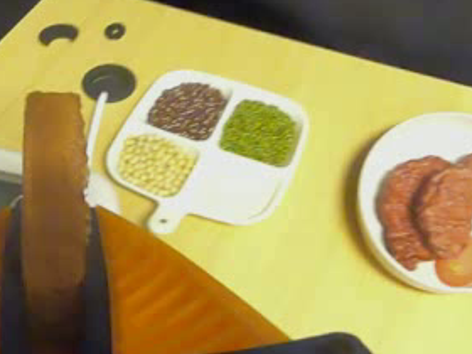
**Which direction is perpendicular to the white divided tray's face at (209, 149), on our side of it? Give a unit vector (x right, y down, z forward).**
[0.15, -0.51, -0.84]

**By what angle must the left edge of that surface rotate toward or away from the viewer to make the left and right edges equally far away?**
turn it 8° away from the viewer

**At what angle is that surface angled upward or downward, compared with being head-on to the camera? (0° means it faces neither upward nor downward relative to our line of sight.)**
35° upward

